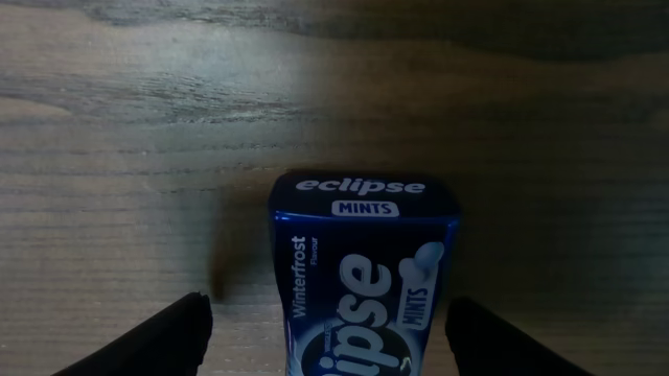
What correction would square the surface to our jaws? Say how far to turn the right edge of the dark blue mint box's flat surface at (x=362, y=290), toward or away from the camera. turn it toward the camera by 1 degree
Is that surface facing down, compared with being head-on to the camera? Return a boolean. true
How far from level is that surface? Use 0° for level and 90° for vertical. 0 degrees
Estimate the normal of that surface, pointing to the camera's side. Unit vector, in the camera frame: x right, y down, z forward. [0.00, 0.40, -0.92]
